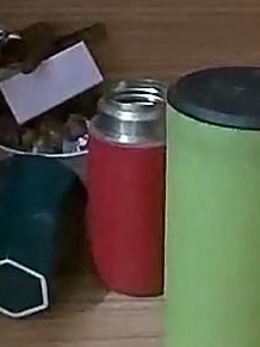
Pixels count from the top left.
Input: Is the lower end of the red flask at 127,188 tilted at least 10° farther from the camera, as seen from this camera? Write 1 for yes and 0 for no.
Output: 1
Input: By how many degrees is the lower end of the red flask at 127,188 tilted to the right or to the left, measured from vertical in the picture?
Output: left by 1°
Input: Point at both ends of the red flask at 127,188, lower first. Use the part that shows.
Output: 125,297 and 130,80
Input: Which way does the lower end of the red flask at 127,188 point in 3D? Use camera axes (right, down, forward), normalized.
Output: (-0.03, 0.91, 0.41)
